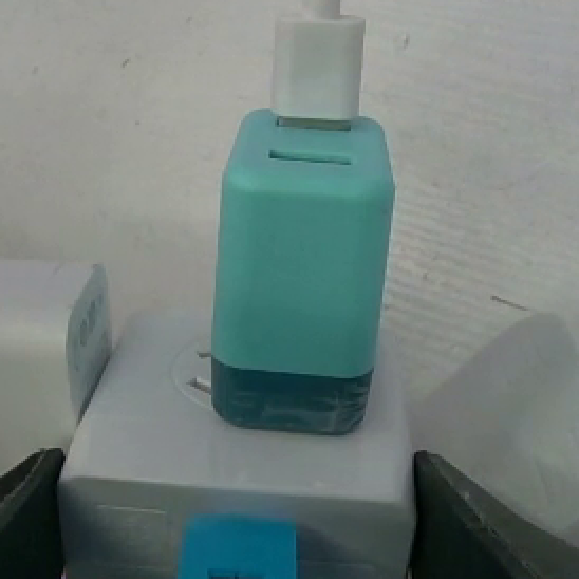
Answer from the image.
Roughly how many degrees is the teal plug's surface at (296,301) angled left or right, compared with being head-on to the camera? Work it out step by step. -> Normal (right, down, forward): [-0.05, 0.40, -0.91]
Result: 3° left
